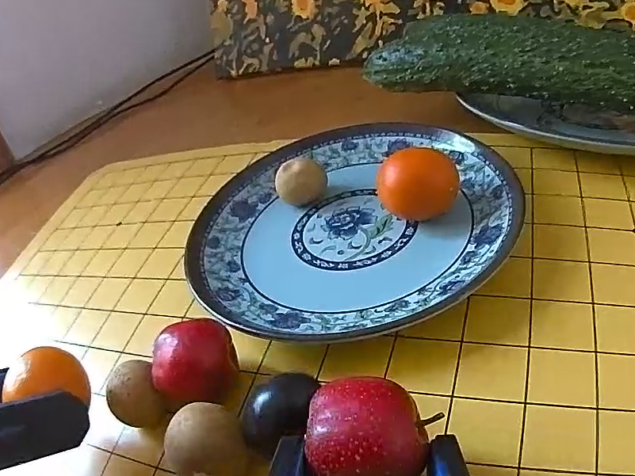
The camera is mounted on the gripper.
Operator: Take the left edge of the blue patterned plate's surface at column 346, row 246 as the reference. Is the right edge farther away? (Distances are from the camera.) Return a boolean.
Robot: false
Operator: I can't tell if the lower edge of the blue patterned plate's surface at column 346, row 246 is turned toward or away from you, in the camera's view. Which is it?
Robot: toward me
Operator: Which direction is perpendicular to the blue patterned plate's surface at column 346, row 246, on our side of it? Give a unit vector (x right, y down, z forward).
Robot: [-0.24, -0.76, -0.60]
